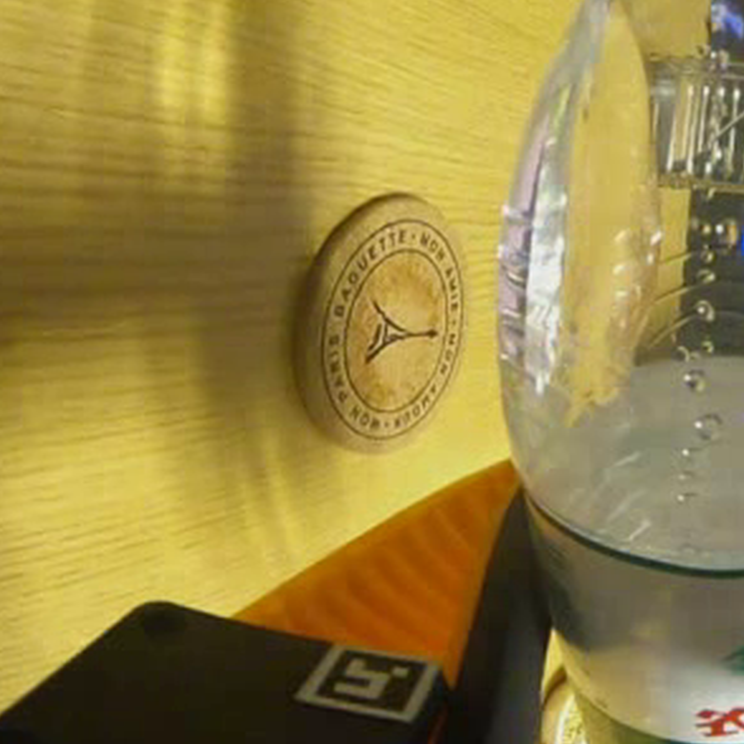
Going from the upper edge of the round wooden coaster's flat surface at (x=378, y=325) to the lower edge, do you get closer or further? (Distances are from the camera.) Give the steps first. Normal (right, down, forward): (0.79, 0.17, -0.59)
Result: further
